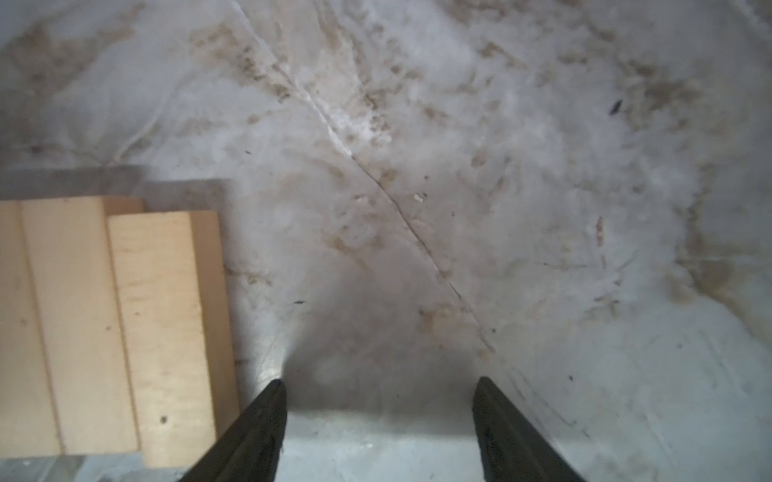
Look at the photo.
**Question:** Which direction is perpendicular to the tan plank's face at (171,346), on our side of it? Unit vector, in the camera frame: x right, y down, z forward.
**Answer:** [0.00, 0.12, -0.99]

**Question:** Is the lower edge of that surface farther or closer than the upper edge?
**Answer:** Farther.

